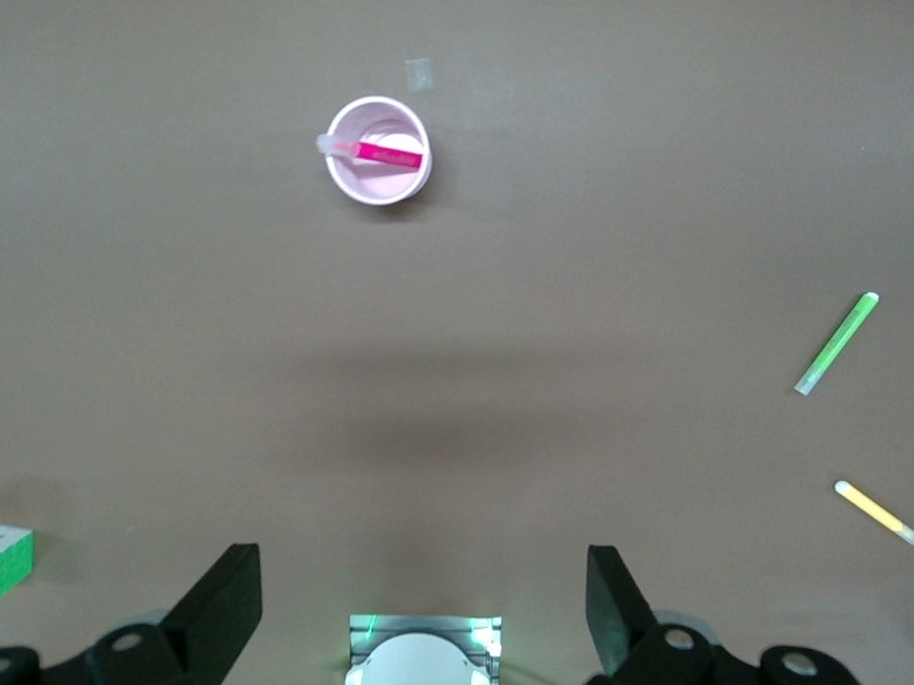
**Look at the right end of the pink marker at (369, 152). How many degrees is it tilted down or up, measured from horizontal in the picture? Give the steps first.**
Ends: right (421, 162); left (316, 142)
Result: down by 10 degrees

